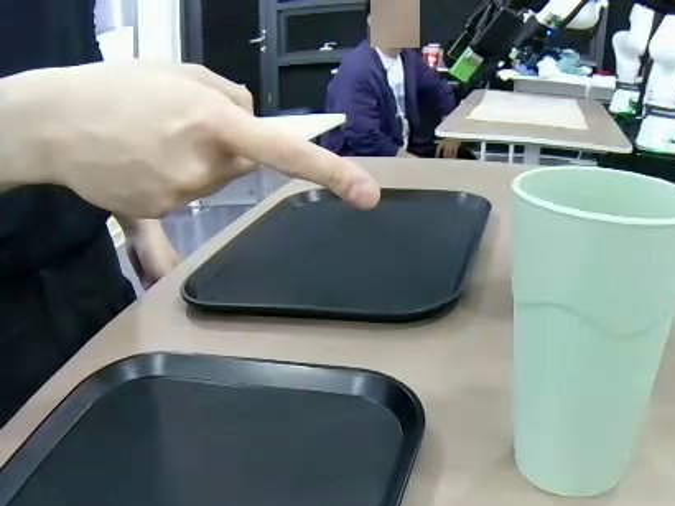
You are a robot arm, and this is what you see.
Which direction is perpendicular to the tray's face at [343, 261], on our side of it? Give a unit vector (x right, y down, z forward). x=-0.09, y=-0.93, z=-0.36
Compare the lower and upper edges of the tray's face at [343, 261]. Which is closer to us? lower
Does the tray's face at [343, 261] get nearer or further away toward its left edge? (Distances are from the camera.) further away
